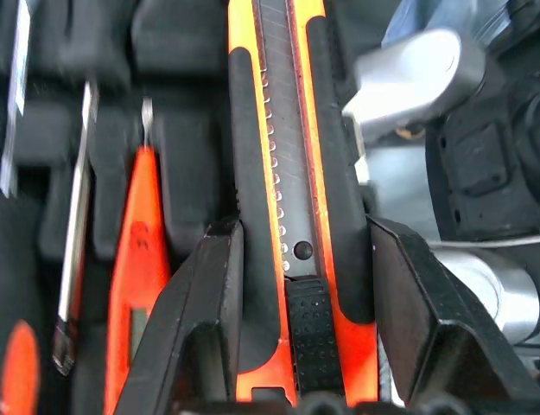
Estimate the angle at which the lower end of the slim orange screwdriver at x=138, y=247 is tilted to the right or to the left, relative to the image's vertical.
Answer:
7 degrees left.
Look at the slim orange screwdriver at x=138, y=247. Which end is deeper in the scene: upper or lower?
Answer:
Upper.
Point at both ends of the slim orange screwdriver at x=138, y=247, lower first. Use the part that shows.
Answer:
x=119, y=413 and x=155, y=100
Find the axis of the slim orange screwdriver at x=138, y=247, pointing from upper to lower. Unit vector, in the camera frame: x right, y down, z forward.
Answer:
x=0.00, y=0.95, z=-0.31
